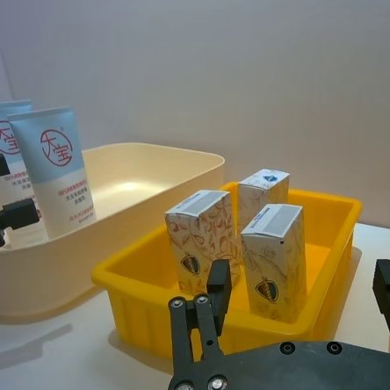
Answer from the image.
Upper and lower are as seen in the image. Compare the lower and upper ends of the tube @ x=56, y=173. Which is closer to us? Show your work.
Ends: upper x=39, y=109; lower x=72, y=233
Axis, lower to upper (right, down, forward): (-0.10, -0.93, -0.36)
Result: upper
